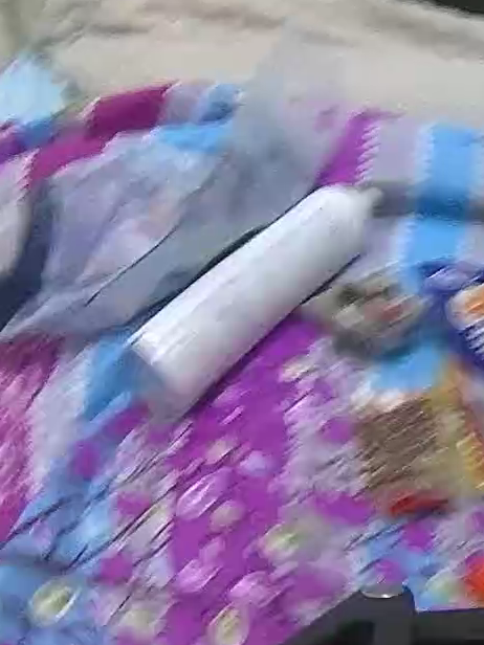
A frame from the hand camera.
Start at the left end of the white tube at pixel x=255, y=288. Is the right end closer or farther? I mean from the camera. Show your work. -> Ends: right x=376, y=189; left x=143, y=395
Axis, left to right (right, down, forward): [0.69, -0.56, 0.46]
Result: Farther.
